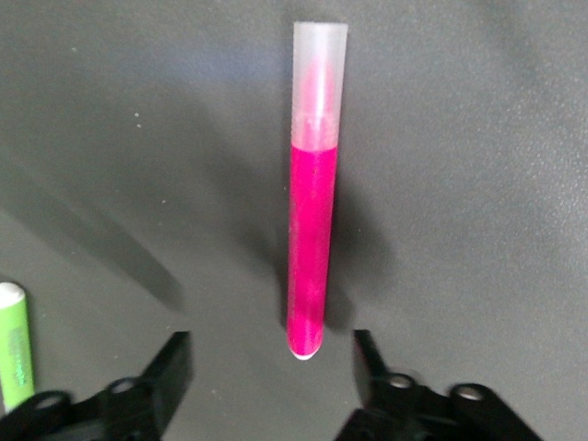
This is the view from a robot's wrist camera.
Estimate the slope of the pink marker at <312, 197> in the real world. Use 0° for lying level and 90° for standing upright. 2 deg
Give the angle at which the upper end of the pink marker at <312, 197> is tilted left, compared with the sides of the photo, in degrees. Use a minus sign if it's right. -3
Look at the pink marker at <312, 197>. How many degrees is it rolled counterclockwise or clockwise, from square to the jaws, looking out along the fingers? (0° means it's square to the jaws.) 3 deg clockwise
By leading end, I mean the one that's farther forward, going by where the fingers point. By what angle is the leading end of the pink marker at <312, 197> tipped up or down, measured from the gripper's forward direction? 67 deg down
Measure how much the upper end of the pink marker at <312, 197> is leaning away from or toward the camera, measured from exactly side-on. 28 deg toward the camera
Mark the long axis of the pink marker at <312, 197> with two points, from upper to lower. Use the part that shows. <321, 23> and <304, 359>
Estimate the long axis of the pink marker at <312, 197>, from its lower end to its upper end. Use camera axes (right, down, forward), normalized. (0.02, -0.89, -0.45)
